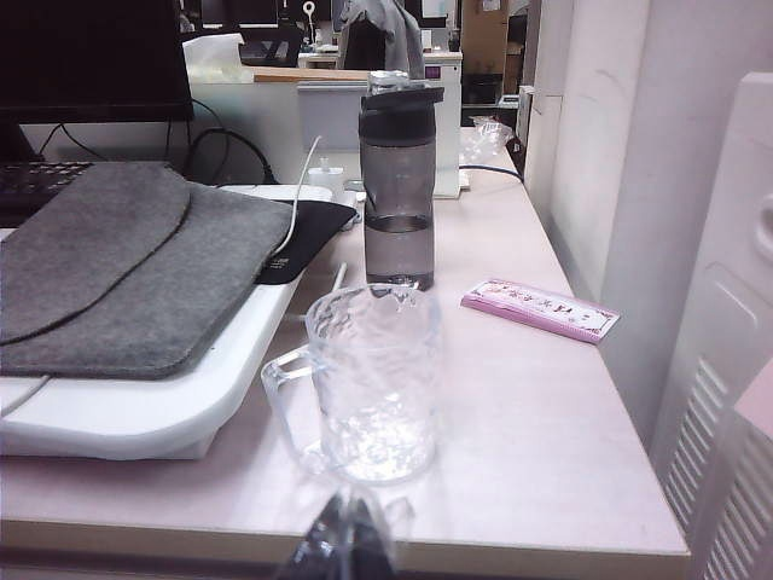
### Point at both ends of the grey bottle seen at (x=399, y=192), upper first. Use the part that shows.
(x=398, y=88) and (x=399, y=289)

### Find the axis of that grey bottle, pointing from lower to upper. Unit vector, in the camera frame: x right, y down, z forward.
x=-0.02, y=-0.89, z=-0.46

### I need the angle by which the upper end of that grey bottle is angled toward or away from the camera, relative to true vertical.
0°.

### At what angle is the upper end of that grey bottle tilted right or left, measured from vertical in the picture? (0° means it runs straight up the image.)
0°.

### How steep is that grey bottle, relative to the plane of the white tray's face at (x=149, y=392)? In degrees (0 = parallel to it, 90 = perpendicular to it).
89°.

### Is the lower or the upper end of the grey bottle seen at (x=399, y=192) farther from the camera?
Lower.

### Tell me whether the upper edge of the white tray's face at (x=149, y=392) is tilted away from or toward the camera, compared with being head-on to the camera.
Away.

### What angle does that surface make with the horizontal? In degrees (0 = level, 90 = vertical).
1°.

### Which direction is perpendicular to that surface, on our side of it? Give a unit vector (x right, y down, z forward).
x=-0.04, y=-0.89, z=-0.46

